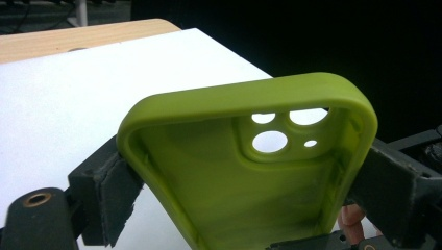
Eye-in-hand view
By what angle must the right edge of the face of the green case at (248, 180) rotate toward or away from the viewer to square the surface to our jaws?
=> turn it 1 degree toward the viewer
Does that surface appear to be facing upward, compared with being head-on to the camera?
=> no
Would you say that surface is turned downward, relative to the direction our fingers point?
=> yes
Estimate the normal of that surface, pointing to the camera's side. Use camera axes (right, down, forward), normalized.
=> (0.01, 0.57, -0.82)
